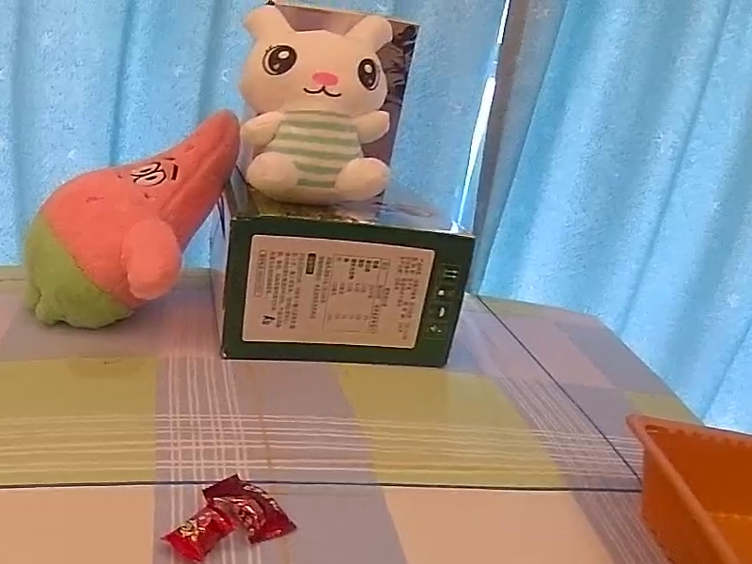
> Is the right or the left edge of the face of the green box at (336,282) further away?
The right edge
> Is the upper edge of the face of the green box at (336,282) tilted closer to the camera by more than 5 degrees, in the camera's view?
Yes
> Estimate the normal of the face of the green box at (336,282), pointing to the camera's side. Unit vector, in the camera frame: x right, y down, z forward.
(0.24, 0.29, -0.93)
